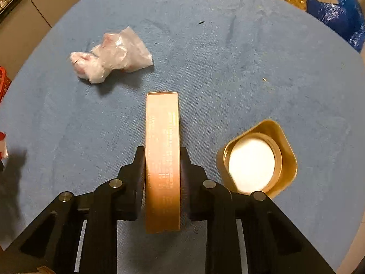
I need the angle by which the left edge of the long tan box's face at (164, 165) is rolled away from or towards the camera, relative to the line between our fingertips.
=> away by 4 deg
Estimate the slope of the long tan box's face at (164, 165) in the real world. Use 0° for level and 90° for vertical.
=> 4 deg
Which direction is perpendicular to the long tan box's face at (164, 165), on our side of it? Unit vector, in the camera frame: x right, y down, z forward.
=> [0.06, -0.18, -0.98]
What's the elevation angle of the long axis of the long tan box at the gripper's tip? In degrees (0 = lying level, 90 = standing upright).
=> 2 deg
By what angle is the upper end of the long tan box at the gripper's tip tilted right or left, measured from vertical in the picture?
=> left by 1 deg
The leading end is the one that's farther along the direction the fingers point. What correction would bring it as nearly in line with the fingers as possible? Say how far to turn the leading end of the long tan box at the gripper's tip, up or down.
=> turn it down by 55 deg
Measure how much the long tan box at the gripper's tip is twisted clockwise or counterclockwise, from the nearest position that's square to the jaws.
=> counterclockwise by 1 deg
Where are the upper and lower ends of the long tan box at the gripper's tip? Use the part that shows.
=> (161, 91) and (164, 233)
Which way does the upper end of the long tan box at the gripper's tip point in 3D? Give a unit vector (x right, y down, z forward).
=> [-0.05, -0.98, 0.18]
